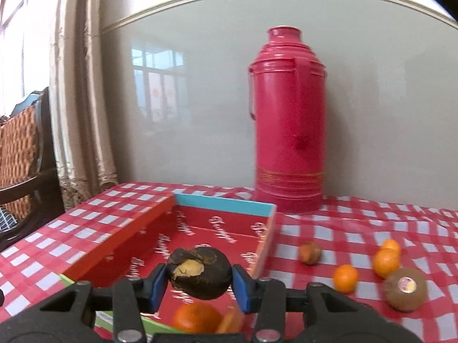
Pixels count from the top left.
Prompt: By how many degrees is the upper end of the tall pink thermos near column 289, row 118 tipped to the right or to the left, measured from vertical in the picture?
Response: Left by 3°

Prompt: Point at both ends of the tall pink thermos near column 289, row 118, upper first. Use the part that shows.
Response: column 279, row 26 and column 288, row 213

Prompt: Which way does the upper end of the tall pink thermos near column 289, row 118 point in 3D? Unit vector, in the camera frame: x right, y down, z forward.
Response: x=-0.06, y=-0.96, z=-0.26

